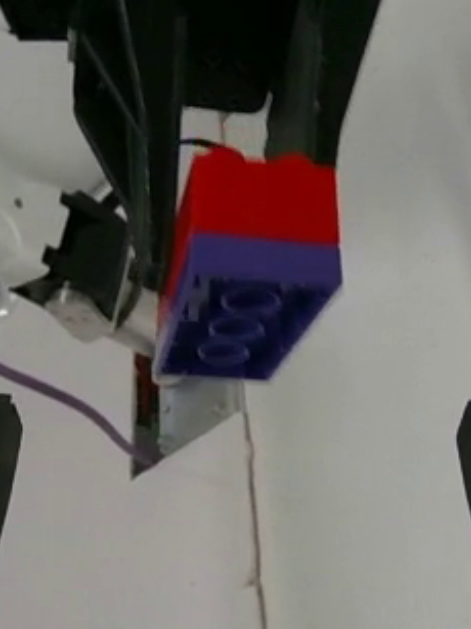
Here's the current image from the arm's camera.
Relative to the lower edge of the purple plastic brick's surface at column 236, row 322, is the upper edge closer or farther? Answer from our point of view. Closer.
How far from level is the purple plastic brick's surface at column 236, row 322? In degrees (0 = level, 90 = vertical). 82 degrees.
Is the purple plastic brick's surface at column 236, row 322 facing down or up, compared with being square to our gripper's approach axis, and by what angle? Down by 17 degrees.
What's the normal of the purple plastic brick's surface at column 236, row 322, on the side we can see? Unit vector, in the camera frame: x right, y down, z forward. x=-0.01, y=0.92, z=-0.39
